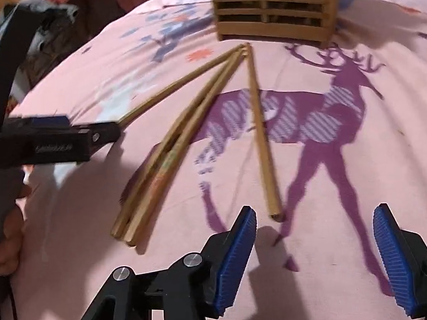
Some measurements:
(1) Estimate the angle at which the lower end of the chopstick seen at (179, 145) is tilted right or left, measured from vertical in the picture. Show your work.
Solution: Ends: lower (130, 246); upper (242, 50)
Result: Left by 30°
